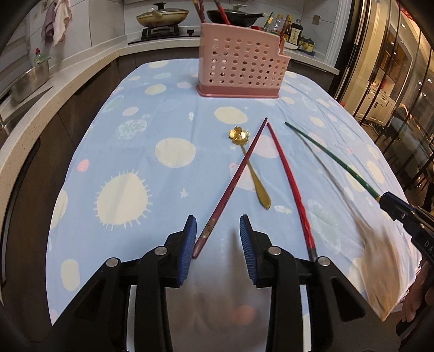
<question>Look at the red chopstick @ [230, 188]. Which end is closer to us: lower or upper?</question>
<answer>Lower</answer>
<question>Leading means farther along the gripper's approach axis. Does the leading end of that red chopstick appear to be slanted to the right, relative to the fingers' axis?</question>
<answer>Yes</answer>
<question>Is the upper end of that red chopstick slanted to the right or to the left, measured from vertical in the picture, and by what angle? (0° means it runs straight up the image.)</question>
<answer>28 degrees right</answer>
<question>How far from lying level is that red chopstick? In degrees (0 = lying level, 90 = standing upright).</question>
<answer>1 degree</answer>
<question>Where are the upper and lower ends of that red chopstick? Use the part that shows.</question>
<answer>[266, 117] and [192, 257]</answer>
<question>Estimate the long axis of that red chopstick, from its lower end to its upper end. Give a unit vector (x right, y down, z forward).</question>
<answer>(0.44, -0.70, 0.56)</answer>
